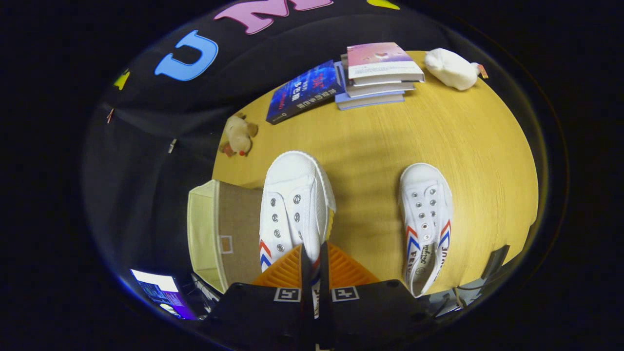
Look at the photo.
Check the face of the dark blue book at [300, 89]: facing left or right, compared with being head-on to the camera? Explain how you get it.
Normal (right, down, forward): x=-0.63, y=-0.24, z=-0.74
Result: left
